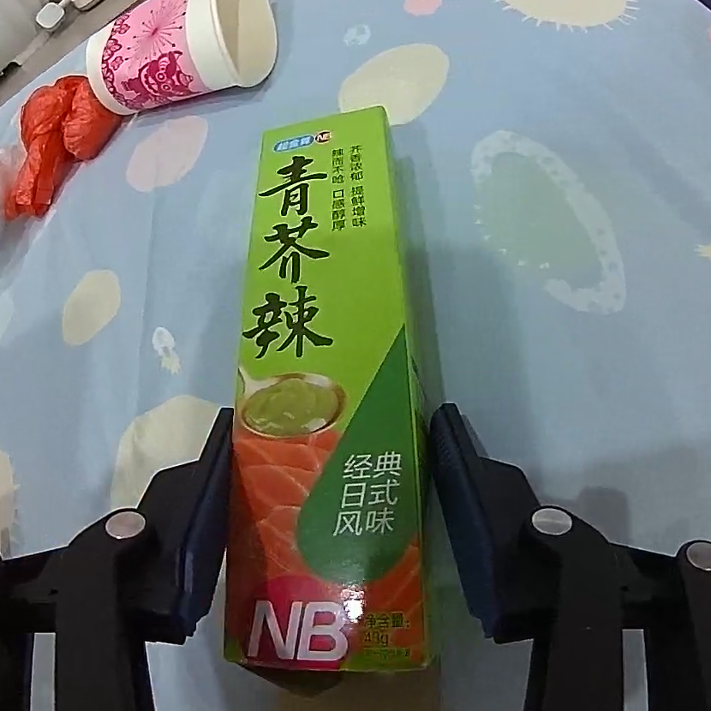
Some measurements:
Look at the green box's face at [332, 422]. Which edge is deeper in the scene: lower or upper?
upper
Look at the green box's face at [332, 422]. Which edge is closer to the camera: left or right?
right
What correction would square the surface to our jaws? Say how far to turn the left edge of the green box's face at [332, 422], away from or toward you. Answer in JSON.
{"turn": "toward", "degrees": 13}
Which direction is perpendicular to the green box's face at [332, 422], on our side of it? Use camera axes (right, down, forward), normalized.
(-0.20, -0.43, -0.88)
